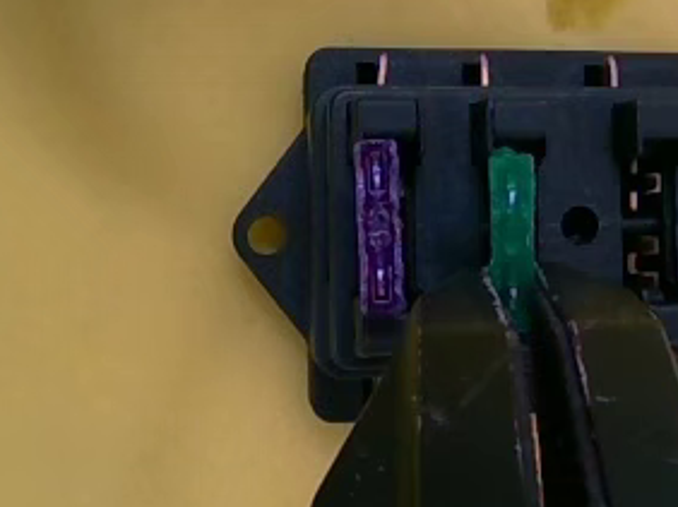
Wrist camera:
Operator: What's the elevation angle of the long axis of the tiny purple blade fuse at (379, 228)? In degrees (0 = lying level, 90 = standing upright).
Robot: 3°
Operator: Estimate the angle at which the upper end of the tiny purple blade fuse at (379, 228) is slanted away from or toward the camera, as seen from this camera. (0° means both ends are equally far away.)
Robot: Away from the camera by 1°
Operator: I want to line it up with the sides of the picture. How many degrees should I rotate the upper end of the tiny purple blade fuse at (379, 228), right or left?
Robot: Turn it right by 2°
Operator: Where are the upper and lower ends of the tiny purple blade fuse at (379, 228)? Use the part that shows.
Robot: (376, 139) and (383, 316)
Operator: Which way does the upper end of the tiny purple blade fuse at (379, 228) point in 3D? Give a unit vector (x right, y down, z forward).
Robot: (-0.04, -1.00, 0.00)
